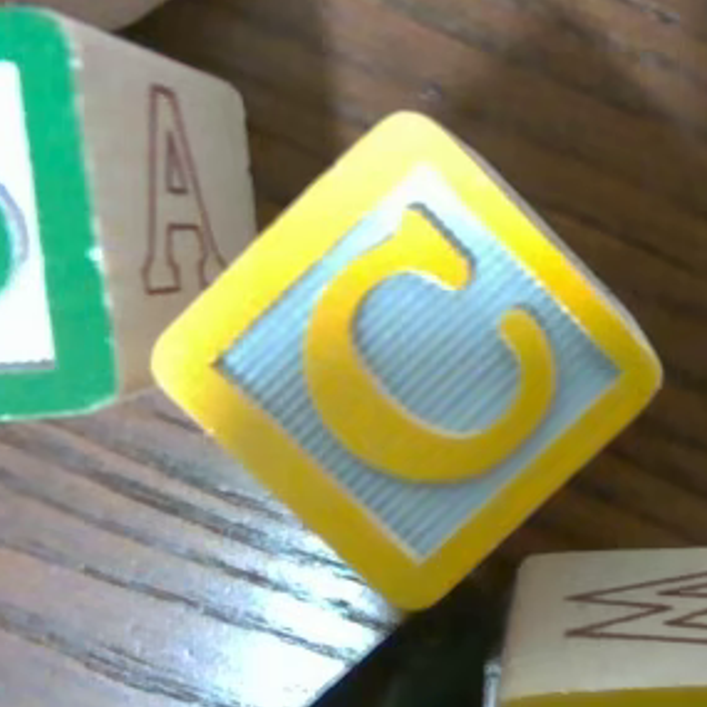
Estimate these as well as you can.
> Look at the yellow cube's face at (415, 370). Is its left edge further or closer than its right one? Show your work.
Normal (right, down, forward): [-0.24, 0.16, -0.96]
Result: Further
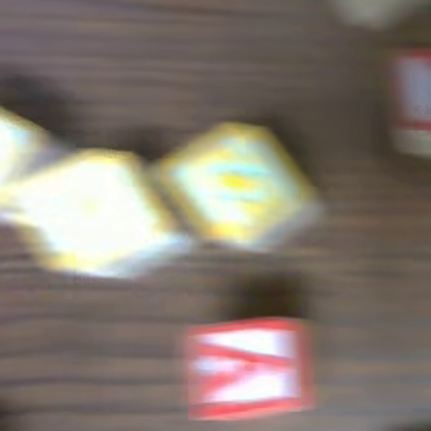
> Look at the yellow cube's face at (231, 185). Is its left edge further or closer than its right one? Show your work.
Normal (right, down, forward): [-0.27, -0.12, -0.95]
Result: Further
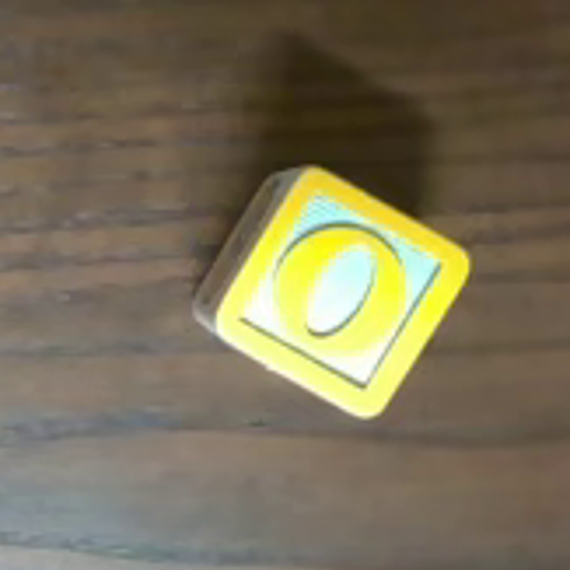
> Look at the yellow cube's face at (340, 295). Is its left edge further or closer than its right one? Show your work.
Normal (right, down, forward): [0.18, 0.07, -0.98]
Result: Closer
